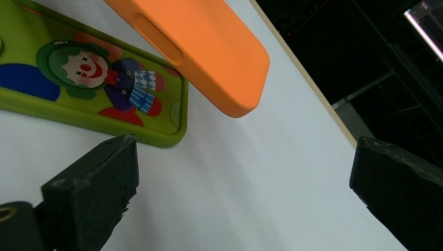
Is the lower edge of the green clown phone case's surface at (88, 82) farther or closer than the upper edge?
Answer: Closer.
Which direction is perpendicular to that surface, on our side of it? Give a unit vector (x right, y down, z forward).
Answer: x=0.58, y=-0.48, z=-0.66
